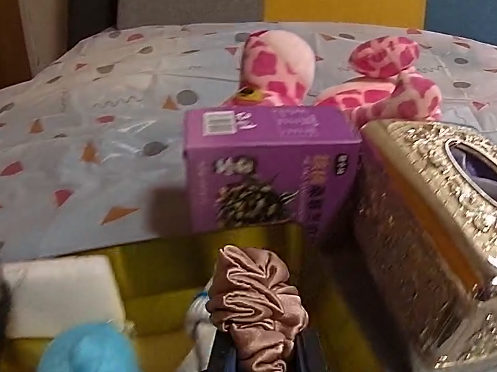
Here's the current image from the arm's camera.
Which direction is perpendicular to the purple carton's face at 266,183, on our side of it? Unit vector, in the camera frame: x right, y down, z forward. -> (0.11, 0.53, -0.84)
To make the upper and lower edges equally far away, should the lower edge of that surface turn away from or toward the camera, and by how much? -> Turn it 32° toward the camera
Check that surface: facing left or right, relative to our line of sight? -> Right
